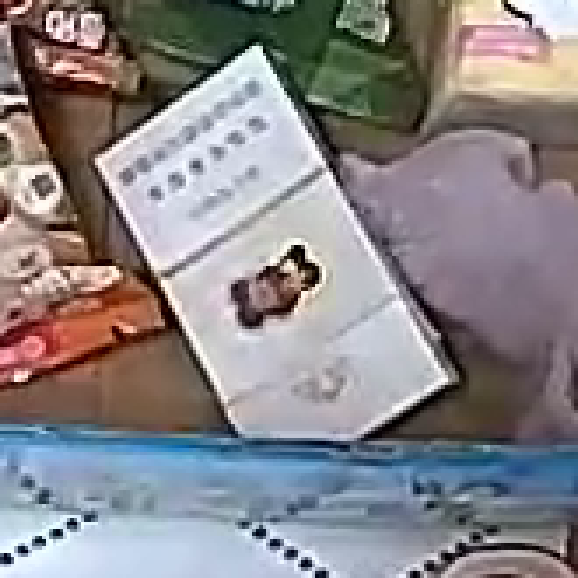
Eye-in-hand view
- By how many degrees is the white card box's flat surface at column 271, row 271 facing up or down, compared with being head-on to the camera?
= Up by 6°.
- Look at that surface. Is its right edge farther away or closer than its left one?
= Closer.
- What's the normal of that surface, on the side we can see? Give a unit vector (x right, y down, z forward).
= [-0.32, -0.10, -0.94]
